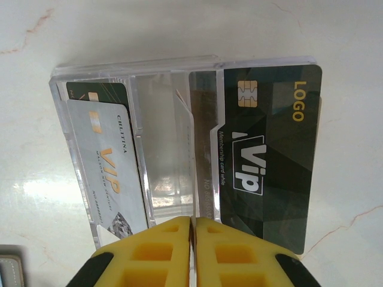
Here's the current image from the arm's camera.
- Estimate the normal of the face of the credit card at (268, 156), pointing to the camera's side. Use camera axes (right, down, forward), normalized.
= x=-0.45, y=0.36, z=-0.82
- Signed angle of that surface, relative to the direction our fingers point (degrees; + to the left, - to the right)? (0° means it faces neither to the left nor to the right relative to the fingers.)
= 27
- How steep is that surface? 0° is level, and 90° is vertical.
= 34°
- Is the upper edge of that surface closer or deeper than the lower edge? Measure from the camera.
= closer
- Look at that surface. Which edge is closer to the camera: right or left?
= the right edge
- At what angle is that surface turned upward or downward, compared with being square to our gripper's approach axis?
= 3° upward
